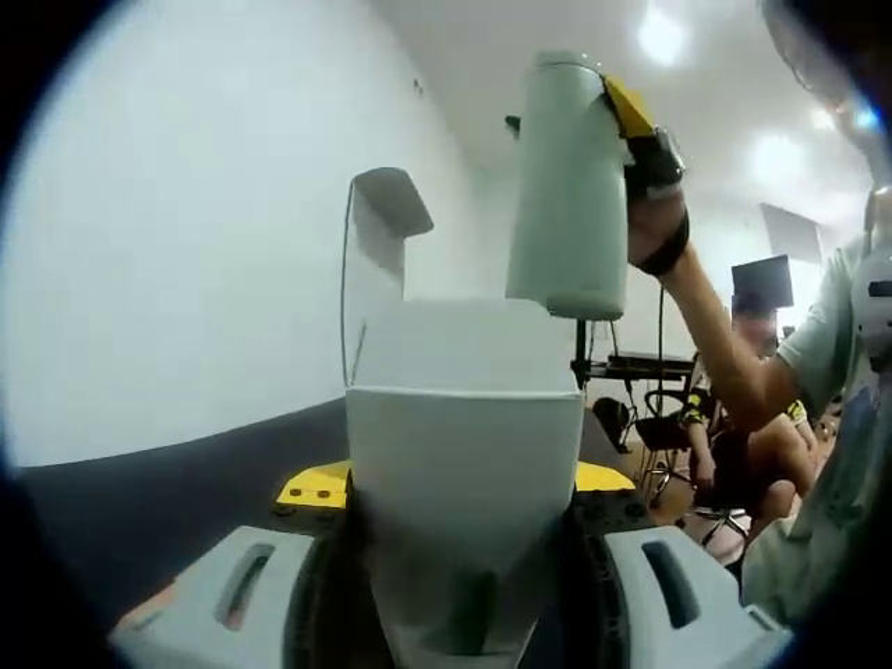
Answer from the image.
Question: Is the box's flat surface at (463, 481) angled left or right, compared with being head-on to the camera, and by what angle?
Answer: 4° left.

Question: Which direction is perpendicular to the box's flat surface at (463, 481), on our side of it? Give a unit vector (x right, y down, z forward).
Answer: [-0.11, -0.03, -0.99]

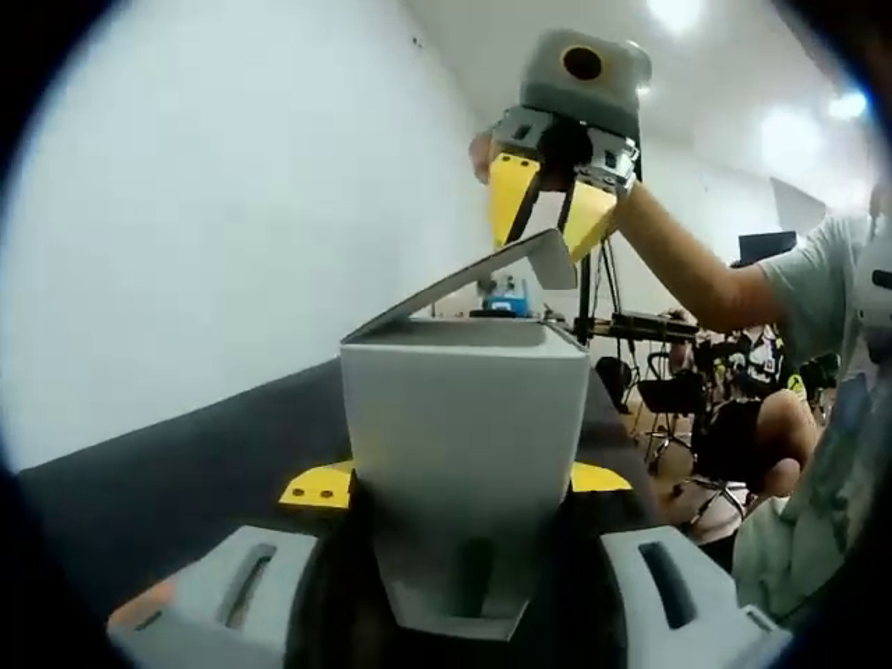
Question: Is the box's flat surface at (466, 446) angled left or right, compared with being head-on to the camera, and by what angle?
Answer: 8° left.

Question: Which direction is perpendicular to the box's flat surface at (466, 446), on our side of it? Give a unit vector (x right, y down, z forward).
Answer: [-0.19, 0.16, -0.97]

